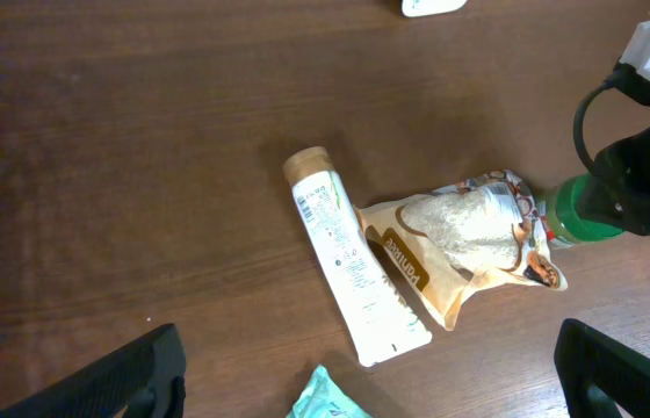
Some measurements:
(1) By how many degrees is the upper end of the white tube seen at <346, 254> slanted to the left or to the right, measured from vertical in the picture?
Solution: 24 degrees left
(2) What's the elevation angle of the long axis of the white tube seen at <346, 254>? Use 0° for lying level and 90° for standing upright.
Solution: 1 degree
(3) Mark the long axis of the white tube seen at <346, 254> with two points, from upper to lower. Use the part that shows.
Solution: <300, 152> and <394, 360>
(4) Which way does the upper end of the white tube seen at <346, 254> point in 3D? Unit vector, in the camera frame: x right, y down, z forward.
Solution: [-0.40, -0.90, 0.19]
